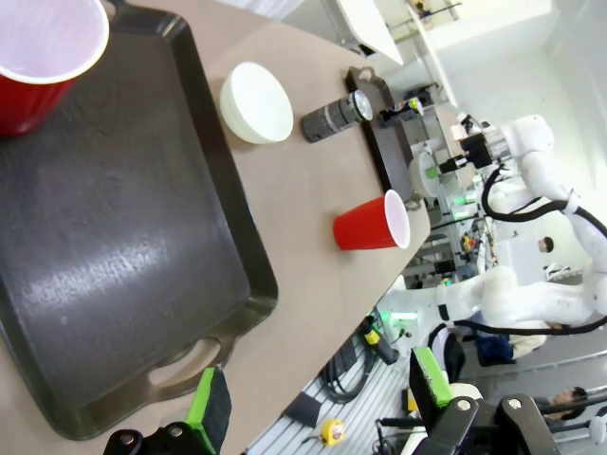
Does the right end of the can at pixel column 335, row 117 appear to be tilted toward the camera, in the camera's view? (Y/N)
Y

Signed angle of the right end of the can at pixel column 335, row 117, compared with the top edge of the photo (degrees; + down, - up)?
-24

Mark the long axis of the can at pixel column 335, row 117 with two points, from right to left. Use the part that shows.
column 369, row 102 and column 302, row 132

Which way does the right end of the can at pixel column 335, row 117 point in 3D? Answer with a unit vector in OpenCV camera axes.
(0.79, -0.22, -0.57)

